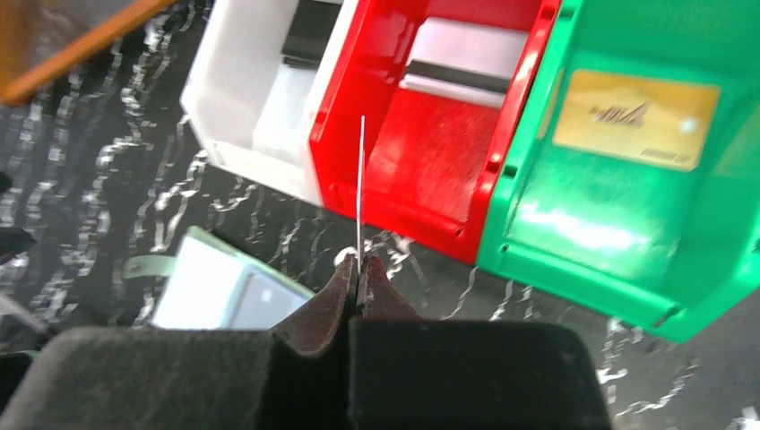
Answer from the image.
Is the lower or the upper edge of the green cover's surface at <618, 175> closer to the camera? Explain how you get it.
Normal (right, down, forward): [-0.36, -0.08, -0.93]
Result: lower

